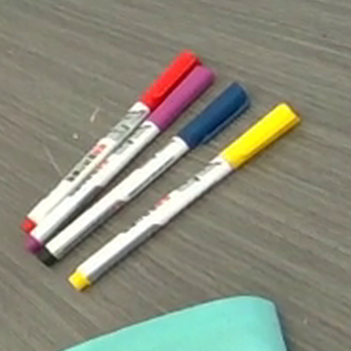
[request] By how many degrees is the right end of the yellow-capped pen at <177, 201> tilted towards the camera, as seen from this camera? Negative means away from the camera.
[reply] -6
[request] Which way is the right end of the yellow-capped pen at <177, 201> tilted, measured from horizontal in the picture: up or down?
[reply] Up
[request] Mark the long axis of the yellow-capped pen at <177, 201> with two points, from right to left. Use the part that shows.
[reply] <292, 110> and <72, 284>
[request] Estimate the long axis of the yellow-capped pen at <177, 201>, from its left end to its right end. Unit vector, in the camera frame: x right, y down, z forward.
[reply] (0.74, -0.66, 0.13)
